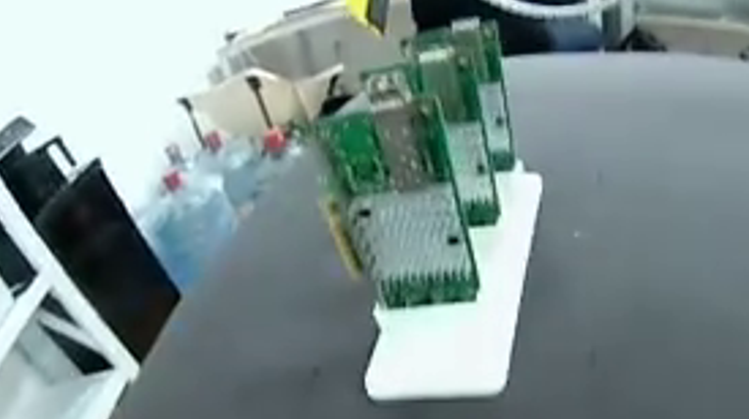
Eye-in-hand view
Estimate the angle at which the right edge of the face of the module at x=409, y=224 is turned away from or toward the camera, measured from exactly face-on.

Toward by 13°

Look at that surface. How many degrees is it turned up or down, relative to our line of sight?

Down by 33°

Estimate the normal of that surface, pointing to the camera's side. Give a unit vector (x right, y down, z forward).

(-0.23, 0.52, -0.82)

